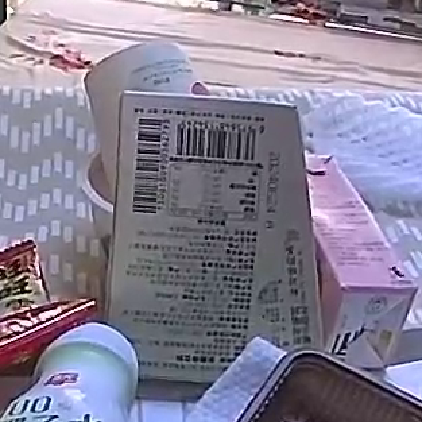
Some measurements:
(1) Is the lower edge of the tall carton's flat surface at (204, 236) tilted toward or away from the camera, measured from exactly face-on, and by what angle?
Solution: Away by 8°.
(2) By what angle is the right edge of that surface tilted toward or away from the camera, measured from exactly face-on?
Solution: Away by 6°.
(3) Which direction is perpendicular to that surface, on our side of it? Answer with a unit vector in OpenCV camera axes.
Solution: x=0.12, y=0.10, z=-0.99
